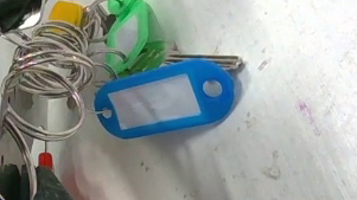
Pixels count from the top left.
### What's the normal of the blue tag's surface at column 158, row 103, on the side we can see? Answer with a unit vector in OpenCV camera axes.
(-0.46, 0.37, -0.81)

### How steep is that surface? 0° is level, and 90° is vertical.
41°

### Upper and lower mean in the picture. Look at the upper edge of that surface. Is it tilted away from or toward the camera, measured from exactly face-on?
toward

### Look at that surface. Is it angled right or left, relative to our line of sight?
left

